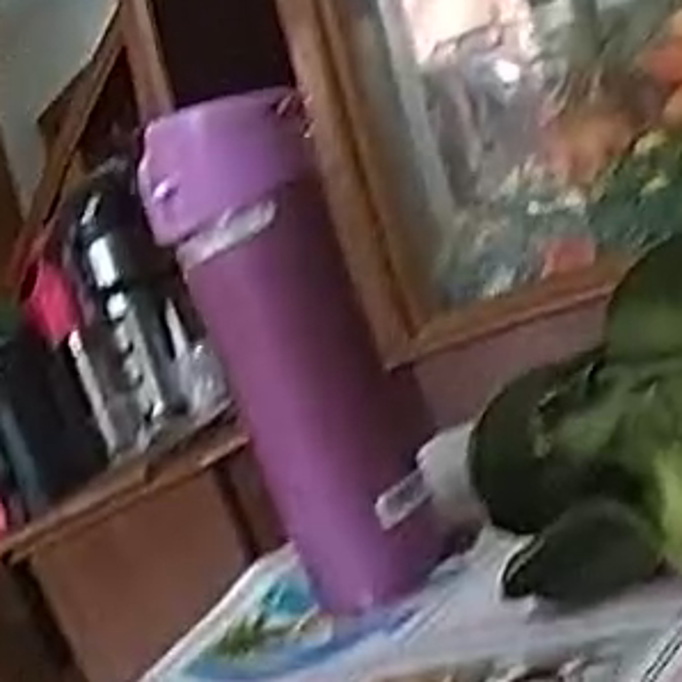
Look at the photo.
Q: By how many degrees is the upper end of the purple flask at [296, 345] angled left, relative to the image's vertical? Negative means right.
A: 21
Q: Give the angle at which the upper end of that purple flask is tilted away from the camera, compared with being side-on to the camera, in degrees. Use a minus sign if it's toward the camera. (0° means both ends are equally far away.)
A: -3
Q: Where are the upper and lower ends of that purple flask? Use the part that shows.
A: [208, 92] and [403, 594]
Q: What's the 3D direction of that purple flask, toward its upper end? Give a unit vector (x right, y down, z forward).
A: (-0.42, -0.91, -0.07)
